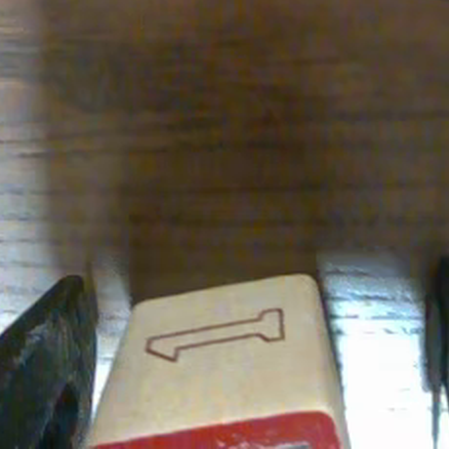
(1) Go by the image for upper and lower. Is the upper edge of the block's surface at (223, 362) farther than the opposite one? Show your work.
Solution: Normal (right, down, forward): [-0.16, -0.84, -0.52]
Result: Yep
